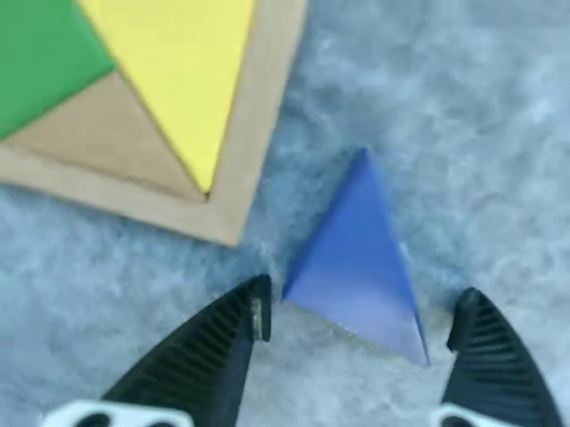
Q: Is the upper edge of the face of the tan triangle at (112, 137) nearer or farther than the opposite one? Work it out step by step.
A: Normal (right, down, forward): [-0.05, 0.38, -0.92]
Result: Nearer.
